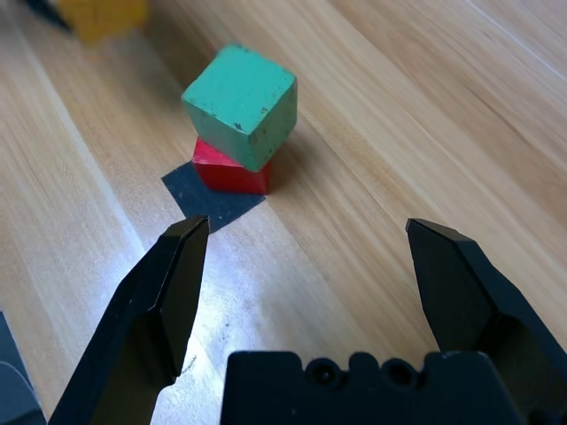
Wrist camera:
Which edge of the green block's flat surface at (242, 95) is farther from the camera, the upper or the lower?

Upper.

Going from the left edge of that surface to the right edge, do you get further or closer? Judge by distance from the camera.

Closer.

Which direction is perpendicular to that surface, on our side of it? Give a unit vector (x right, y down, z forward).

[-0.07, -0.32, -0.95]

